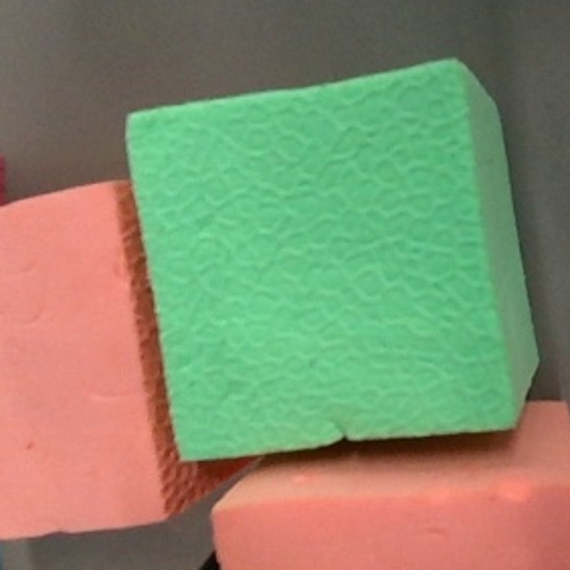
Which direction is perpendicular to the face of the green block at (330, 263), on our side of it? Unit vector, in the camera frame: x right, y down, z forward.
x=-0.34, y=0.10, z=-0.93
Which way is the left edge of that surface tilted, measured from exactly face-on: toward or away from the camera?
away
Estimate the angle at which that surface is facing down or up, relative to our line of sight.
4 degrees down
